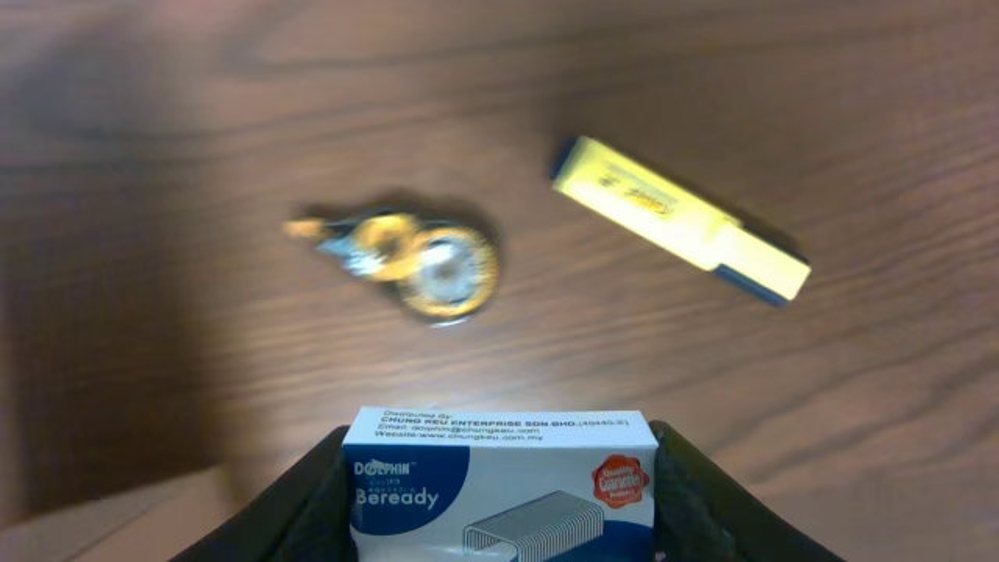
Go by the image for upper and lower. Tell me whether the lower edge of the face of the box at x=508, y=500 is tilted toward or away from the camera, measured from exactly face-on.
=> away from the camera
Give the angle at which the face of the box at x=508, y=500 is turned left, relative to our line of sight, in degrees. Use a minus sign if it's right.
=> -1
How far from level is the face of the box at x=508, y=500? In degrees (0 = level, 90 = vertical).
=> 10 deg
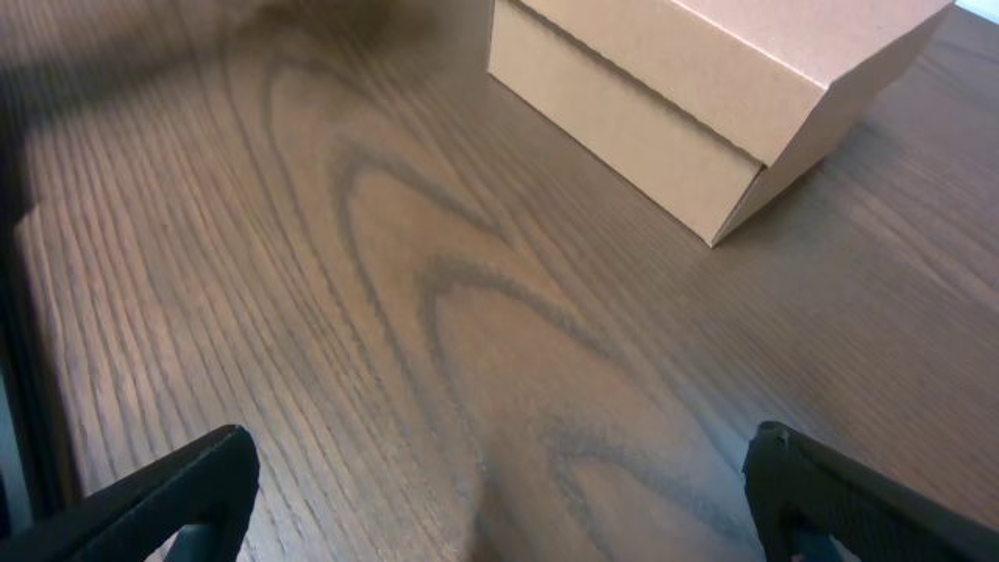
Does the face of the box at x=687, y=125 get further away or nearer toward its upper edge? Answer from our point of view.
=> nearer
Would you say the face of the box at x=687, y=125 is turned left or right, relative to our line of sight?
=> left
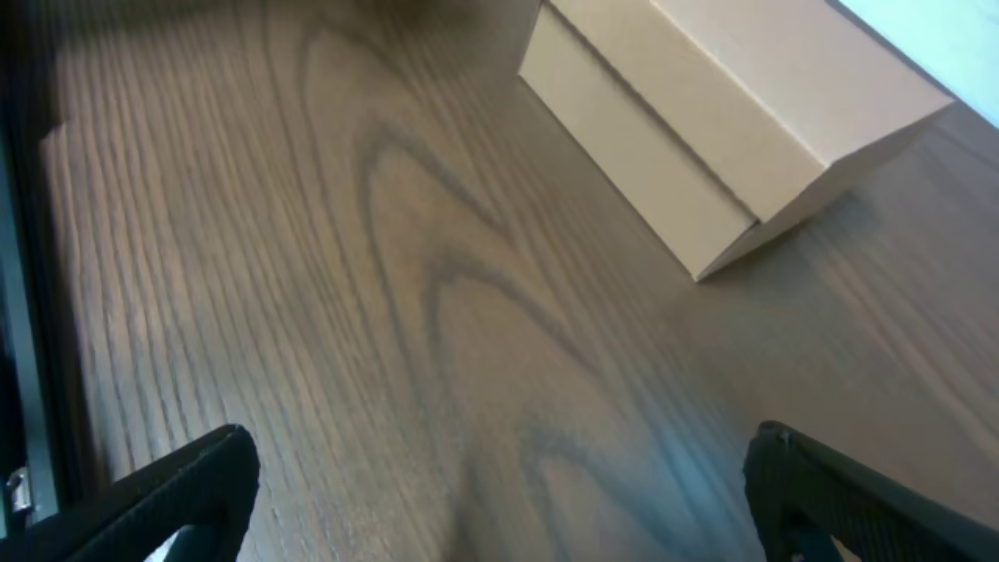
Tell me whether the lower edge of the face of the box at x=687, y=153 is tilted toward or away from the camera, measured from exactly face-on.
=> away from the camera
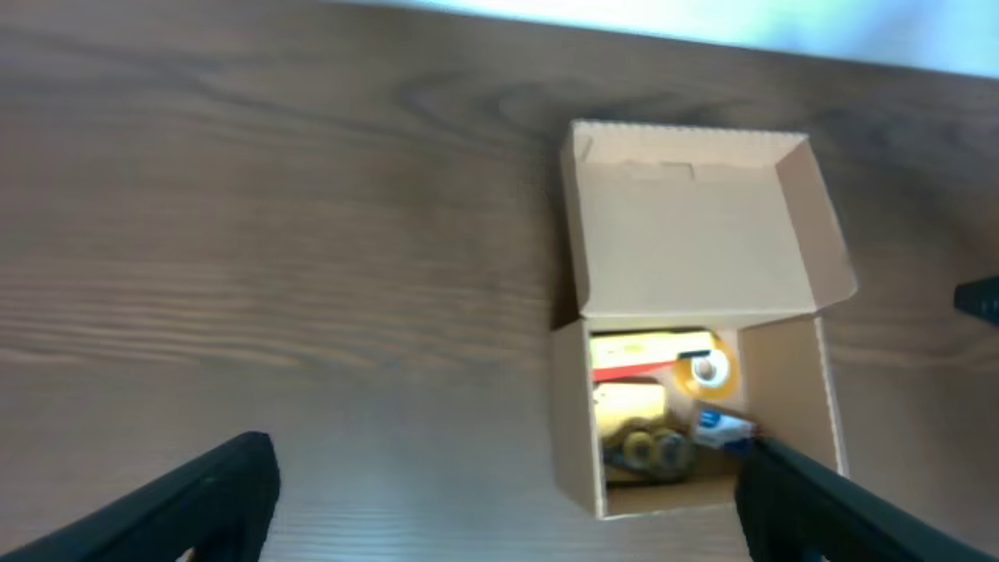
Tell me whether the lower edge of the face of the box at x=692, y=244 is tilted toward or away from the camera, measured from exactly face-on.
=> toward the camera
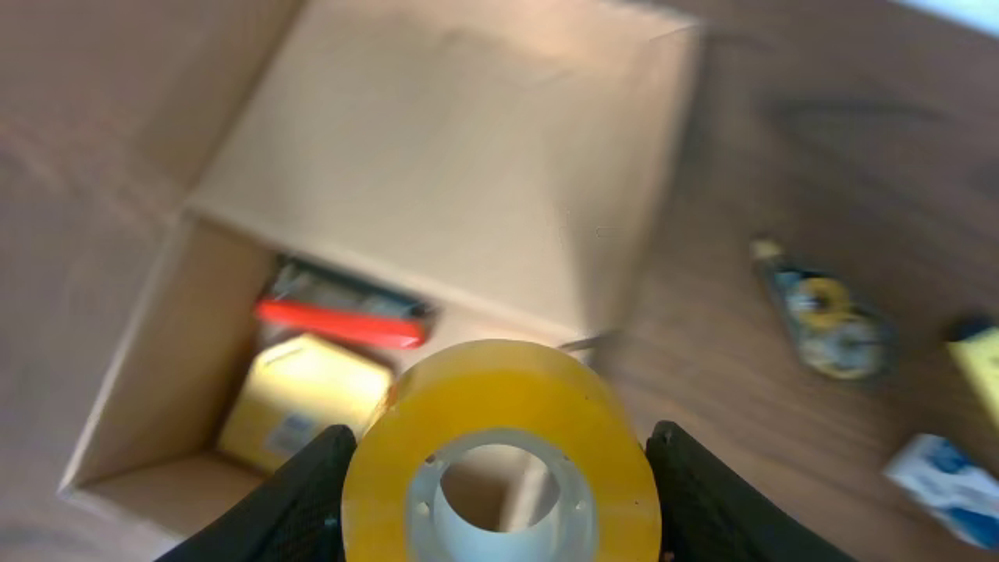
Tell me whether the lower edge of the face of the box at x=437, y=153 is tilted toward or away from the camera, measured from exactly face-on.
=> toward the camera
